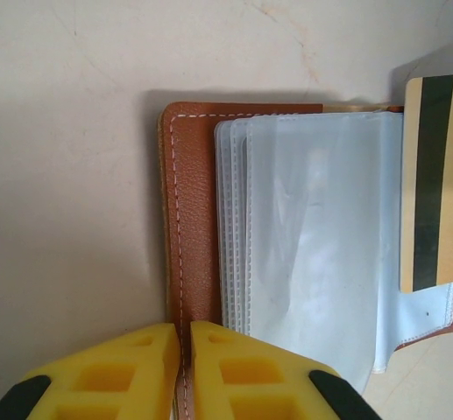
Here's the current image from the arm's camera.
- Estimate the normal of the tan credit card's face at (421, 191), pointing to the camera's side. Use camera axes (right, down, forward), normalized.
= (0.57, 0.13, -0.81)
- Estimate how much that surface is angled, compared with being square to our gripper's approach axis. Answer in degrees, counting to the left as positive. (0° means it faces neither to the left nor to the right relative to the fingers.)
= -28
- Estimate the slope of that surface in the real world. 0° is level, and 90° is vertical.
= 4 deg
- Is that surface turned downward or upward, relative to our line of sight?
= down
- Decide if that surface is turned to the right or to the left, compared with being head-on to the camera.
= right
